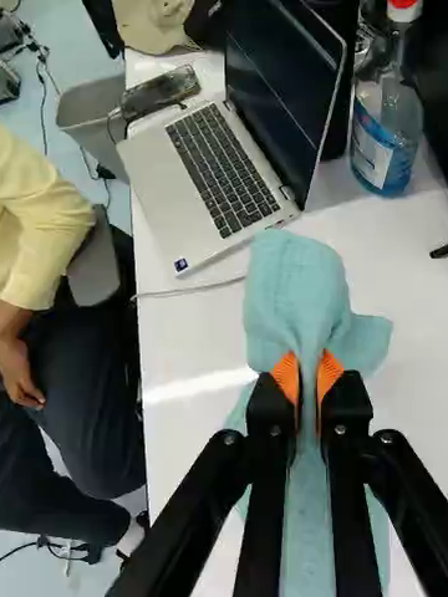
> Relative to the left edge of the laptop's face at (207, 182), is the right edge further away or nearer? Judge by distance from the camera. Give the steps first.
Normal (right, down, forward): x=-0.34, y=-0.33, z=-0.88
Result: nearer
